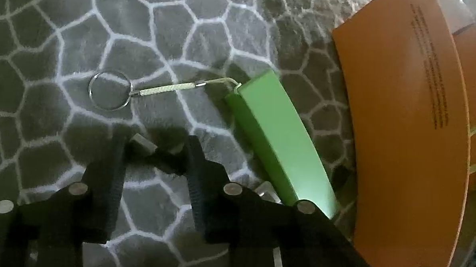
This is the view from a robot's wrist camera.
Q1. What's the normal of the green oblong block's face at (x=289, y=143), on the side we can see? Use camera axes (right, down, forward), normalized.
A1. [0.33, -0.02, -0.94]

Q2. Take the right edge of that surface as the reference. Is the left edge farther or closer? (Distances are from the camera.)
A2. Closer.

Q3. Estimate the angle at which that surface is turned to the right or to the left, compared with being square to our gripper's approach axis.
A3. To the left by 1°.

